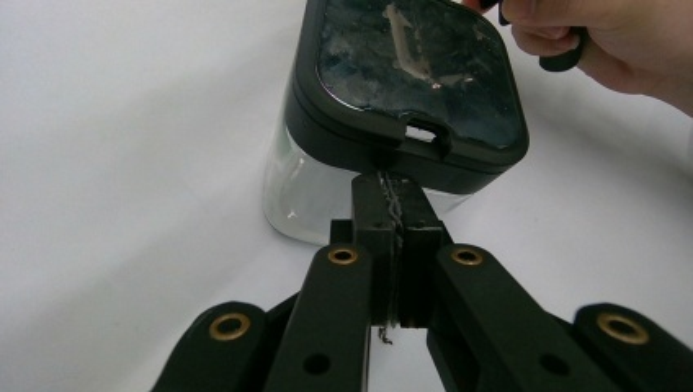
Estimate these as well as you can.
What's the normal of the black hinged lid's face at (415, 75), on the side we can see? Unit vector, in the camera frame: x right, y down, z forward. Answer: [0.27, -0.44, -0.86]
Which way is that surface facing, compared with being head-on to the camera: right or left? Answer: Right.
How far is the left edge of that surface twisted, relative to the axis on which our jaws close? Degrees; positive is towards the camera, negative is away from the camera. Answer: 15
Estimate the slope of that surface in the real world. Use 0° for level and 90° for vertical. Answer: 3°.
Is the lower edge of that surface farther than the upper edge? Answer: Nope.
